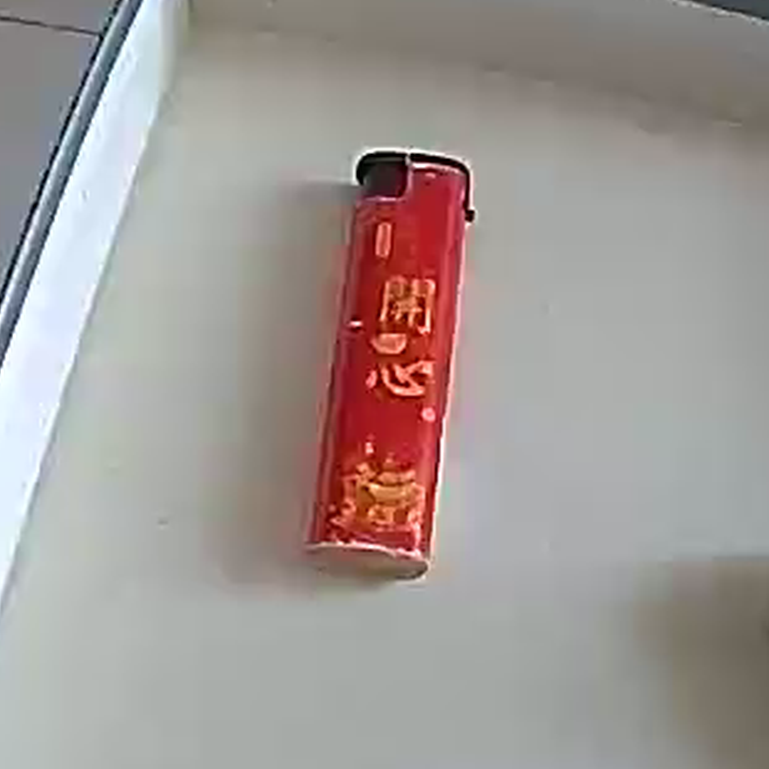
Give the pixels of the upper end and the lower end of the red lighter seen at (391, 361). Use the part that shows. (418, 152) and (364, 572)
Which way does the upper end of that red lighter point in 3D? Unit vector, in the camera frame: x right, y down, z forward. (0.11, -0.87, 0.49)
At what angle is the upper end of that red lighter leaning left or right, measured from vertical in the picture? 7° right.
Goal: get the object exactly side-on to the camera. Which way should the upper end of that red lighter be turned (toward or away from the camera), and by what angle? Turn it 31° toward the camera.
